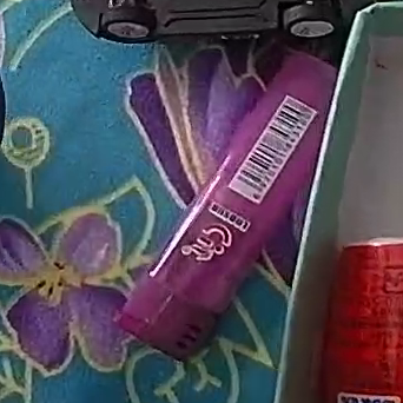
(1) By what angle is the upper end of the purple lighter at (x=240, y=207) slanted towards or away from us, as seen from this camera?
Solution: Away from us by 5°
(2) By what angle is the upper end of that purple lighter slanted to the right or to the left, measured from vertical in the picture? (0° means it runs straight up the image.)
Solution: To the right by 30°
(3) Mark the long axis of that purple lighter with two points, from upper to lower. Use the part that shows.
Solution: (x=323, y=60) and (x=153, y=349)
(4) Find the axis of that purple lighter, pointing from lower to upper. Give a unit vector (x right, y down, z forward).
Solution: x=0.51, y=-0.86, z=0.06
